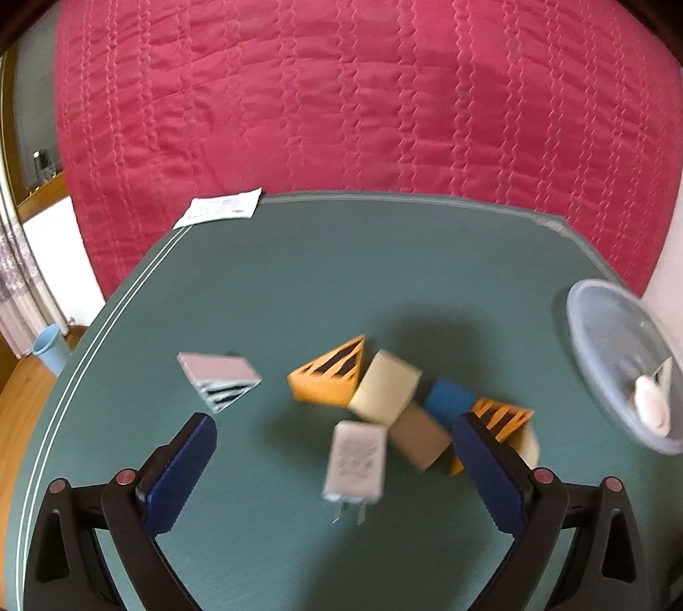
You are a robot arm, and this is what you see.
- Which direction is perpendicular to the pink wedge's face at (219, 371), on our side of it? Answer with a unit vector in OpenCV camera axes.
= [0.52, -0.84, -0.12]
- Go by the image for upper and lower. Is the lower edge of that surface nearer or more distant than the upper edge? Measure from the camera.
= nearer
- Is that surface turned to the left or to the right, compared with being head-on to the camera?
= to the right
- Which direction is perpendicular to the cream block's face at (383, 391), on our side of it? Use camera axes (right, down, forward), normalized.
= [-0.44, -0.17, -0.88]
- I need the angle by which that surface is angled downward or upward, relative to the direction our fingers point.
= upward by 21°
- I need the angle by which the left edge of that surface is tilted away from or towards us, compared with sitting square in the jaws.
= away from us by 28°
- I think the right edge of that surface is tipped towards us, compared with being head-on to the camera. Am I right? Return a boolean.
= true
